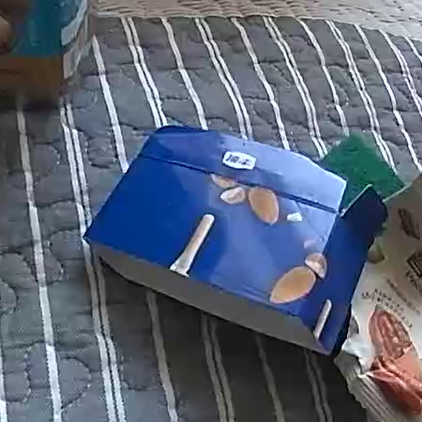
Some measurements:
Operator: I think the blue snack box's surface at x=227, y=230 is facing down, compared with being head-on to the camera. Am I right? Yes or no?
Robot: No.
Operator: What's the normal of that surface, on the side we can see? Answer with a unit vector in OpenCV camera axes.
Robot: (-0.11, -0.61, -0.78)
